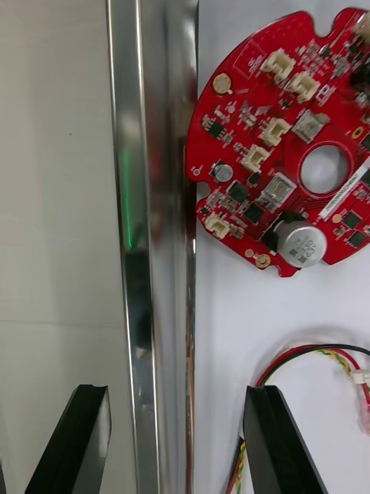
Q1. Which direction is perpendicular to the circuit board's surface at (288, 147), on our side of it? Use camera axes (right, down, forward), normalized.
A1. (0.03, 0.34, -0.94)

